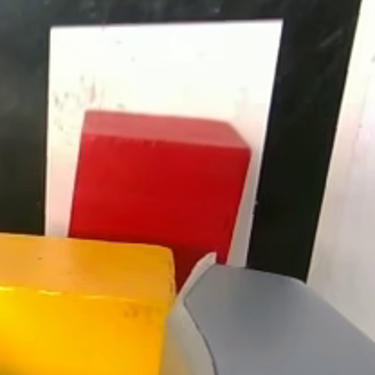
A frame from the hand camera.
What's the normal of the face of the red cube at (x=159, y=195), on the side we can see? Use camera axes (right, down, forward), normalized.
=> (0.12, 0.18, -0.98)
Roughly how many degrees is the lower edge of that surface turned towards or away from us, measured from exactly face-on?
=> away from us by 11 degrees
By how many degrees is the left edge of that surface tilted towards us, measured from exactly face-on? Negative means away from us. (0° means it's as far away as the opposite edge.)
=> 5
